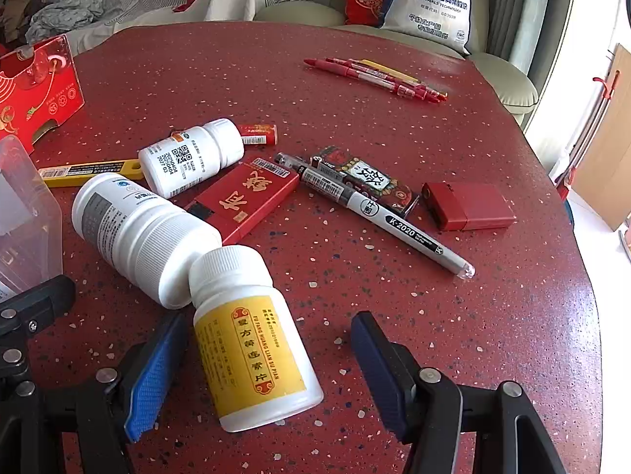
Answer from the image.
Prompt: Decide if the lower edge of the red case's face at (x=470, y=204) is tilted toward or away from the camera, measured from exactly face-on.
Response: Toward the camera.

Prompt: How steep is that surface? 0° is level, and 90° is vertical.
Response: 2°.

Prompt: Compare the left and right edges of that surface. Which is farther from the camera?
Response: The right edge.

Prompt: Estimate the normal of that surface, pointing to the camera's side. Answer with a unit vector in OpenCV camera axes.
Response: x=0.15, y=-0.59, z=-0.80

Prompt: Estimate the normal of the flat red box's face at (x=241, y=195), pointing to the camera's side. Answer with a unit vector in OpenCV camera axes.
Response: x=0.13, y=-0.61, z=-0.78

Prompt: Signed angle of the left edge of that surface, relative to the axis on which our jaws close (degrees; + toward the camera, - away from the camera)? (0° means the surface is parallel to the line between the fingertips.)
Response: 0

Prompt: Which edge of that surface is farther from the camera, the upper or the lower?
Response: The upper edge.

